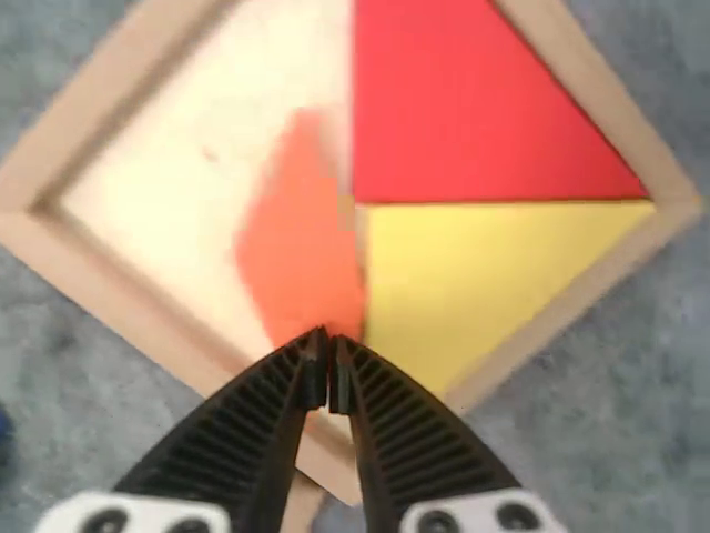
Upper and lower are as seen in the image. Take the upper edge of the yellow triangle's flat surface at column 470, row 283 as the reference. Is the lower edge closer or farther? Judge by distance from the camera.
farther

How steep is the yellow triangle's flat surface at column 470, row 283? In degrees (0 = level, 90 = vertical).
2 deg

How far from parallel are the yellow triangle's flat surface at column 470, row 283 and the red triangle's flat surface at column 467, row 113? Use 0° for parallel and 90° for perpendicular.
2 deg

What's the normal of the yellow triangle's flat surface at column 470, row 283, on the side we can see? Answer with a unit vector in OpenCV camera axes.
x=0.06, y=0.32, z=-0.95

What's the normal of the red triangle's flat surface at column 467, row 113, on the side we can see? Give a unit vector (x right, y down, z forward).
x=0.06, y=0.28, z=-0.96

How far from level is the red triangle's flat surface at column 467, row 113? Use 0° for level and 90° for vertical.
3 deg

